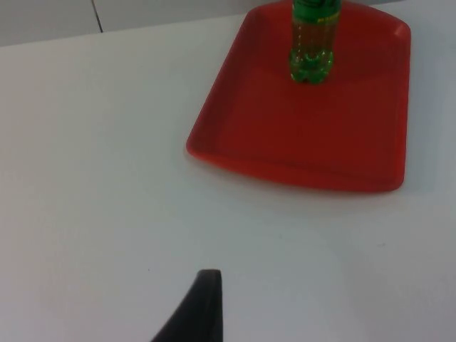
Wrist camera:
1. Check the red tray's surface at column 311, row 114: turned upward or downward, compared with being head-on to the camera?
Up
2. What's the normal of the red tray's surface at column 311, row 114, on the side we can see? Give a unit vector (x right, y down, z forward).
[-0.04, -0.65, -0.76]
